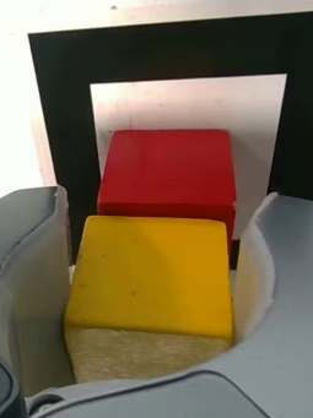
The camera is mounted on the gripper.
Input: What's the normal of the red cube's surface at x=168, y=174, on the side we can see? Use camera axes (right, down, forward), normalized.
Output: (-0.01, -0.80, -0.60)
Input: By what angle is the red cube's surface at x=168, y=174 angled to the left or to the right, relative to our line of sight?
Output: 1 degree left.
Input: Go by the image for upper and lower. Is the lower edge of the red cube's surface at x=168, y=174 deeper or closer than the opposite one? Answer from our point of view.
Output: Closer.
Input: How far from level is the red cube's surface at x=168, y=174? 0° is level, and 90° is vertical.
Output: 87 degrees.
